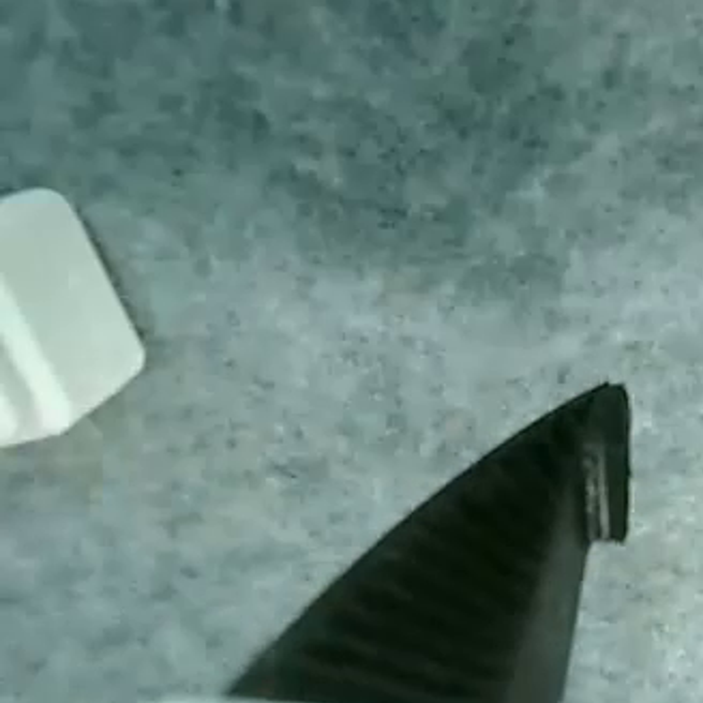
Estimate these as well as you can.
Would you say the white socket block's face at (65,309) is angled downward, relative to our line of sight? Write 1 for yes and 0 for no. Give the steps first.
Normal (right, down, forward): [0.88, -0.19, -0.44]
Result: 0
